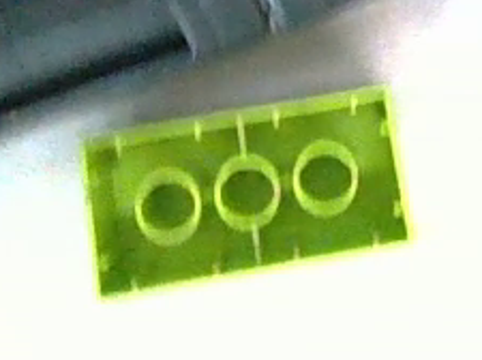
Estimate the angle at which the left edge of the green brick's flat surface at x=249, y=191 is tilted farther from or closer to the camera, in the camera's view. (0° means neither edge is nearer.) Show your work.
Normal (right, down, forward): [-0.11, 0.13, -0.99]
Result: Farther by 6 degrees
